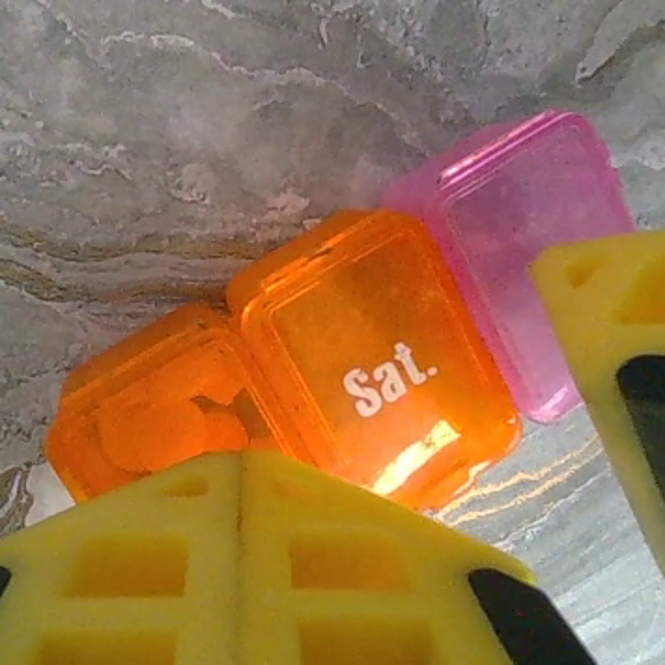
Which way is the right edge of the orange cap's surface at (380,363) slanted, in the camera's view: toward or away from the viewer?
away from the viewer
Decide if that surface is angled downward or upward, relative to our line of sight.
downward
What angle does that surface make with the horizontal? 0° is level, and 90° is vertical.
7°
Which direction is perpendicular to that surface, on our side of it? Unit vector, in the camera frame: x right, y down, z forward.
x=0.38, y=0.11, z=-0.92
